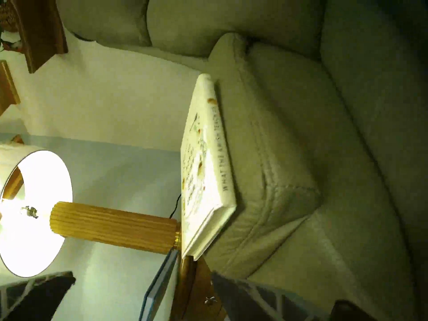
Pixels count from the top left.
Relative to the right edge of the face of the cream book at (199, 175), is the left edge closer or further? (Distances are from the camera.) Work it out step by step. Normal (right, down, forward): (-0.95, -0.13, -0.29)
Result: further
